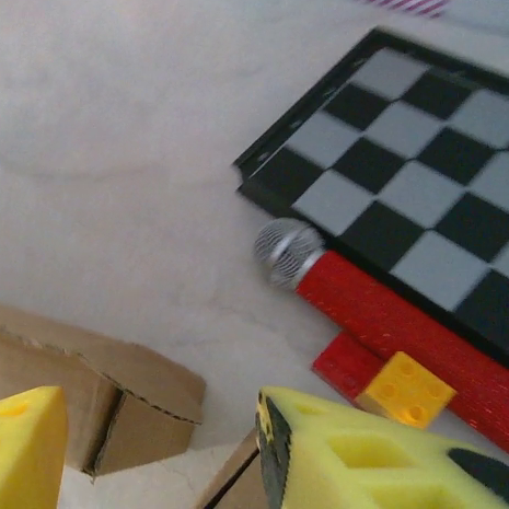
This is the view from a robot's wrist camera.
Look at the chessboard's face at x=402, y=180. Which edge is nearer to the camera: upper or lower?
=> lower
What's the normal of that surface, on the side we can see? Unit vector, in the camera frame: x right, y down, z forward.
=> (-0.04, -0.40, -0.91)
